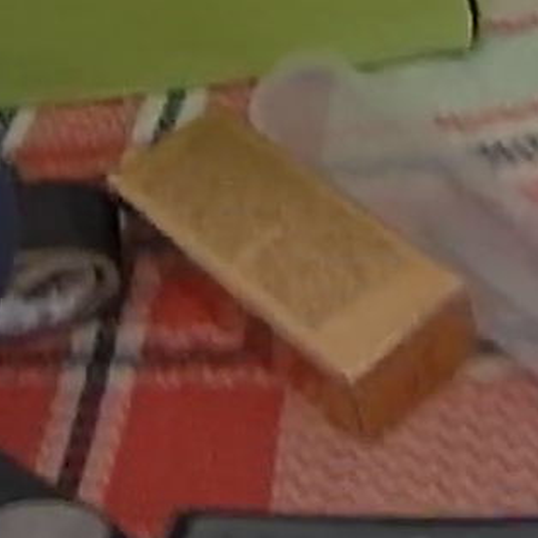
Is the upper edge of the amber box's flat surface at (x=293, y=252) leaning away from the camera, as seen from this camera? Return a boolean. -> true
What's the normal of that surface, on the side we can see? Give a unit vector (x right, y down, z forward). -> [-0.27, -0.62, -0.74]
